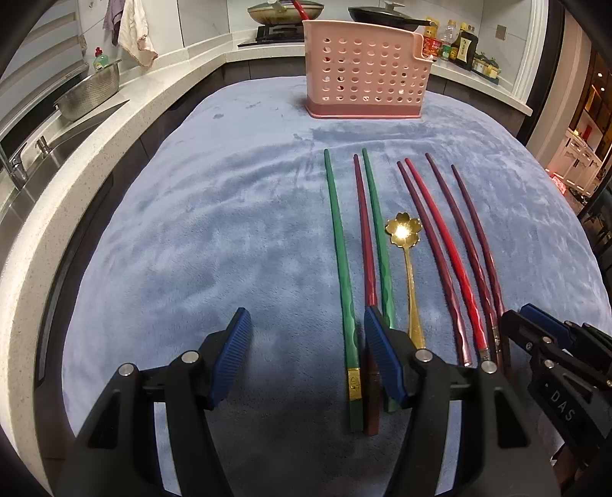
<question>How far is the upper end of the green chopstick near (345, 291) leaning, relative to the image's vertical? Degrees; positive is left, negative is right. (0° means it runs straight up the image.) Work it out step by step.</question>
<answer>Ends: upper (325, 149); lower (356, 431)
Result: 6</answer>
